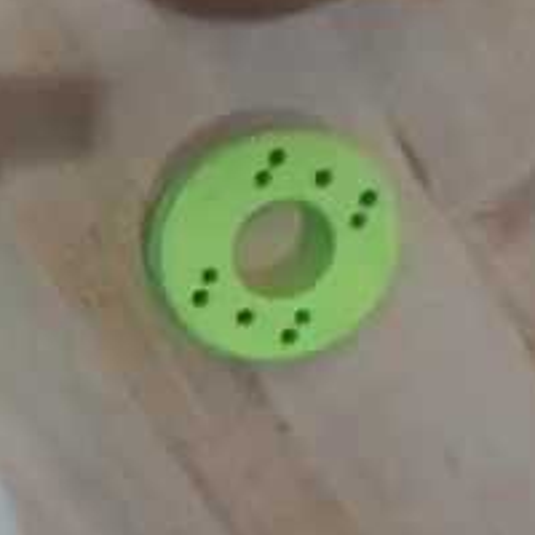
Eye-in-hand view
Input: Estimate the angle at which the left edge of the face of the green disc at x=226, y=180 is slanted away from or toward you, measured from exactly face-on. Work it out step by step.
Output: Normal (right, down, forward): (0.43, 0.16, -0.89)
Result: toward me by 24 degrees
